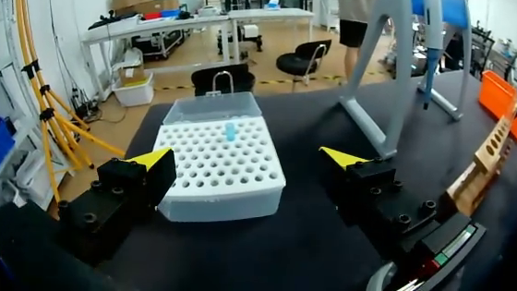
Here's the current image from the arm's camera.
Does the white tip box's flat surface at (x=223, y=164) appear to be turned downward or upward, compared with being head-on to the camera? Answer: up
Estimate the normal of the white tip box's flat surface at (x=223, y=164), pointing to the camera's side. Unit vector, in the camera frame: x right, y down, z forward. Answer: [0.04, -0.70, -0.71]
